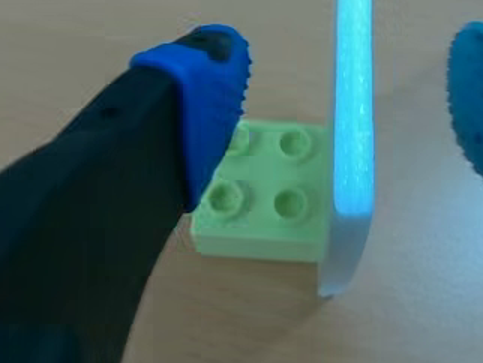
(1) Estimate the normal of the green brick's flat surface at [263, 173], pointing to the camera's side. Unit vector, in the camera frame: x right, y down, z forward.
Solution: x=-0.13, y=-0.32, z=-0.94
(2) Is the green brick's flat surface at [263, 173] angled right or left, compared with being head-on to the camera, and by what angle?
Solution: 6° left
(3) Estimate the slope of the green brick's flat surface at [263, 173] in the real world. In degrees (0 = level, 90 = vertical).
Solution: 7°
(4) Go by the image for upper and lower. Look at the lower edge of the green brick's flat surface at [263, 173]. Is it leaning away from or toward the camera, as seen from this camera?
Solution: toward
